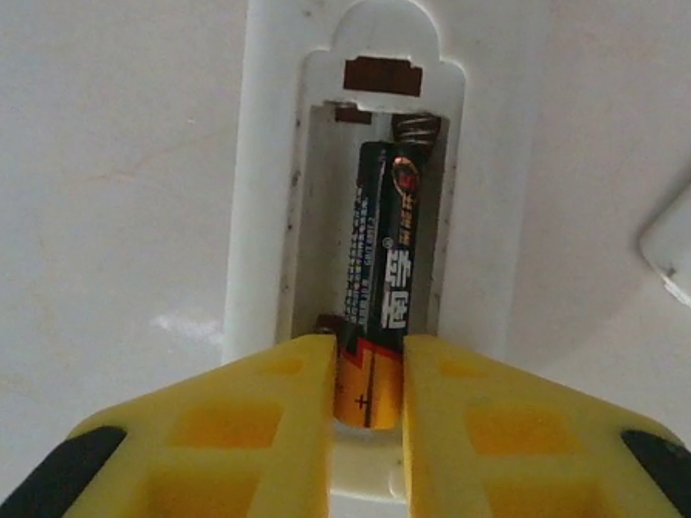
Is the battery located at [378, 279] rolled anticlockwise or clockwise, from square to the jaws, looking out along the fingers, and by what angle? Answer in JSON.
{"direction": "clockwise", "degrees": 7}
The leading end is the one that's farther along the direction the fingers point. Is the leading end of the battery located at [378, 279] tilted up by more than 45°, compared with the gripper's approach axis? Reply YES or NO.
YES
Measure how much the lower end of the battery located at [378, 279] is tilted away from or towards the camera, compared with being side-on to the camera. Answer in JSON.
{"direction": "away", "degrees": 7}
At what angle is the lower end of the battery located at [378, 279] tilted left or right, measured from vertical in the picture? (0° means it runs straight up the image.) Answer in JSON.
{"direction": "left", "degrees": 6}
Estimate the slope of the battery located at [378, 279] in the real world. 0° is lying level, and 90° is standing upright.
12°
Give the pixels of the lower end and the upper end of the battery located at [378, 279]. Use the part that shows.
[363, 428] and [392, 142]
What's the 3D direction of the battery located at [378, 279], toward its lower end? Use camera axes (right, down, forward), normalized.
(-0.10, 0.99, 0.09)
